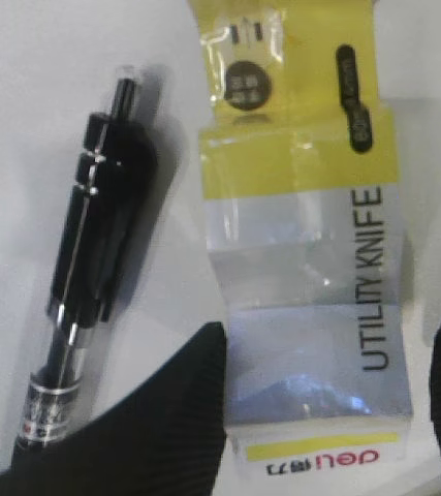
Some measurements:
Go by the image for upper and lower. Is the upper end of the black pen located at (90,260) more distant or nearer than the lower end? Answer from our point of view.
Nearer.
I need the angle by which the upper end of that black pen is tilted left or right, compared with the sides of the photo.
14° right.
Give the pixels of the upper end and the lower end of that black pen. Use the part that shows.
(135,79) and (39,462)
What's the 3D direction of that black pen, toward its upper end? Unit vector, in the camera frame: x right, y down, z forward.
(0.28, -0.90, -0.34)
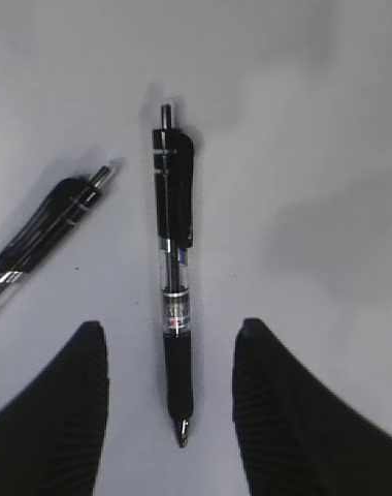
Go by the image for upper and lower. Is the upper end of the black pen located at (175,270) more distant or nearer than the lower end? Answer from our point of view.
Nearer.
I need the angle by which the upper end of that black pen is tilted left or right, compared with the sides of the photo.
1° left.
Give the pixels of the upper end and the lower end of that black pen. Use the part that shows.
(172,104) and (179,447)
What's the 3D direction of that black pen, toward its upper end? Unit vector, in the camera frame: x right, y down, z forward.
(-0.01, -0.98, -0.21)
